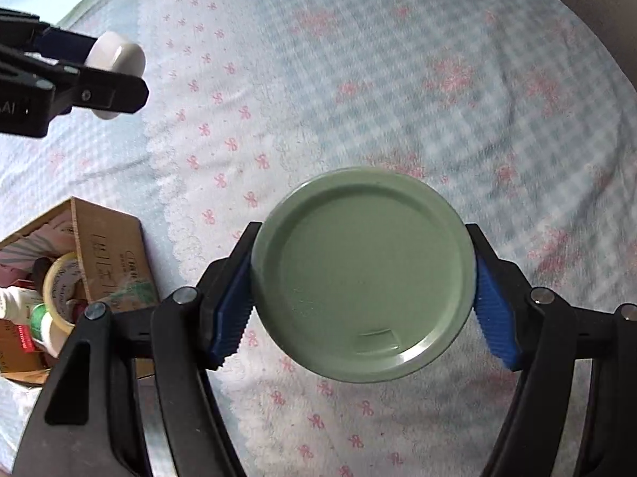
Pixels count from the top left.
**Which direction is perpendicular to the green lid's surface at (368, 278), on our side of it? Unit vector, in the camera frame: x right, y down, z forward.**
(-0.20, 0.04, -0.98)

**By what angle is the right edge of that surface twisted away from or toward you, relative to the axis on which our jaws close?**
Toward by 4°.

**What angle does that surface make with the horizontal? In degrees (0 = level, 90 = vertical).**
7°.

